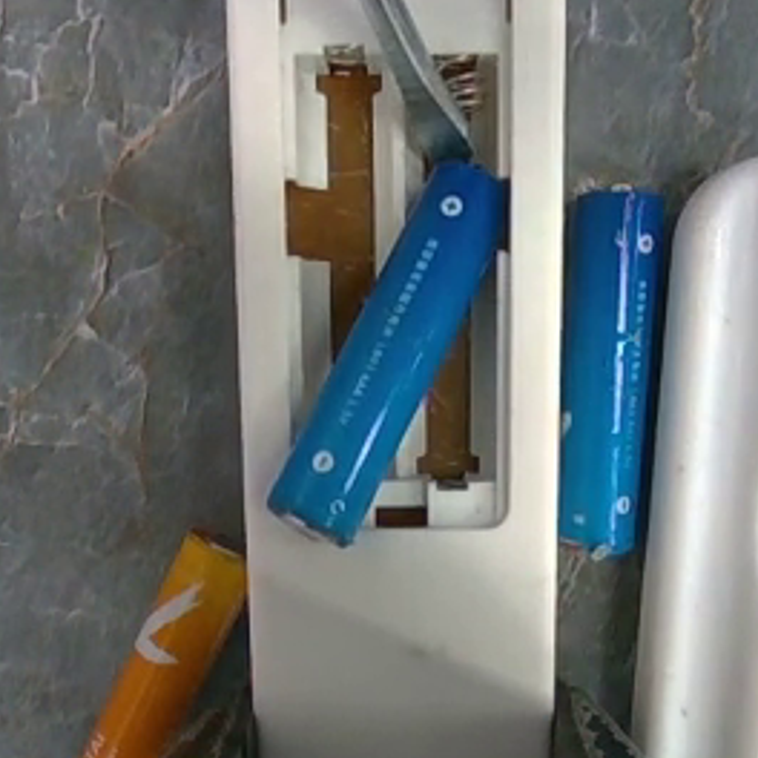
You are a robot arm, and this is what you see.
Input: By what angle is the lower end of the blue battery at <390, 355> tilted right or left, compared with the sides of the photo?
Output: 24° left
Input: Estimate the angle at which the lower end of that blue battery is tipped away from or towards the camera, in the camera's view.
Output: 9° towards
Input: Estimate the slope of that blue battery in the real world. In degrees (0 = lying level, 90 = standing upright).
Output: 11°
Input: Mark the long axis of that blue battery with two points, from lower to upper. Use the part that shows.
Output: <309, 534> and <476, 167>
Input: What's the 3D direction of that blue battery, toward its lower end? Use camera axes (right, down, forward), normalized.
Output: [-0.42, 0.90, -0.14]
